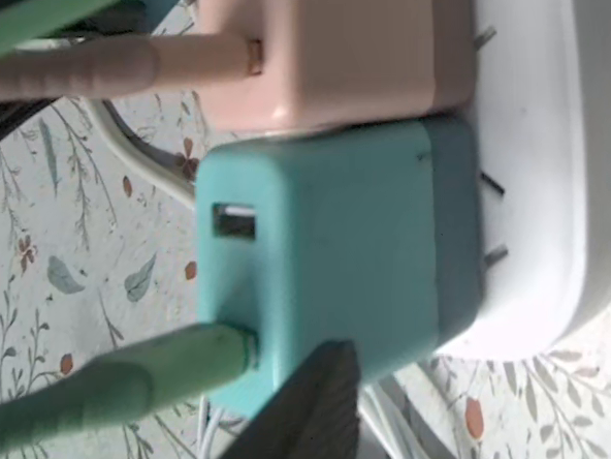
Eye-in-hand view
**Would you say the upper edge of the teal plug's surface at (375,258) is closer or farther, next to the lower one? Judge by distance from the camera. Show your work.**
Normal (right, down, forward): x=0.61, y=0.10, z=-0.79
Result: Closer

